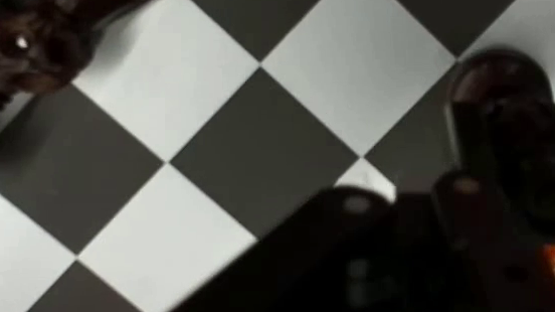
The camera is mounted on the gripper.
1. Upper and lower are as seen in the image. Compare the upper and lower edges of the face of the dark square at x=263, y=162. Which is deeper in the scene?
Lower.
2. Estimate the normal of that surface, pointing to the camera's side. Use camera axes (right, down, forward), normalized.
(-0.13, 0.30, -0.94)
